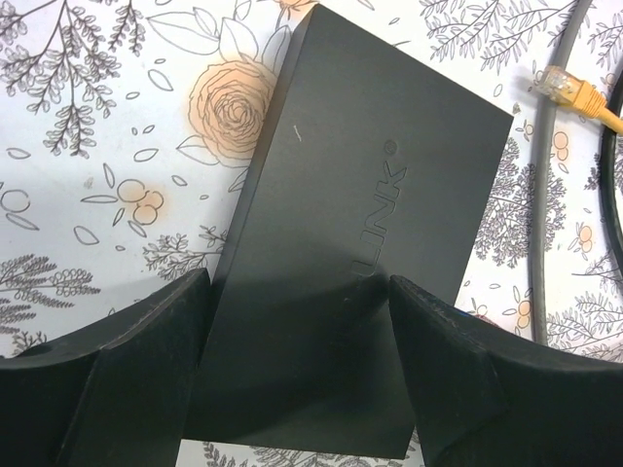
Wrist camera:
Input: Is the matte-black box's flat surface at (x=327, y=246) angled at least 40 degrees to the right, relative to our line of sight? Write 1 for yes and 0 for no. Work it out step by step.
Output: Normal (right, down, forward): [0.36, 0.11, -0.93]
Result: 0
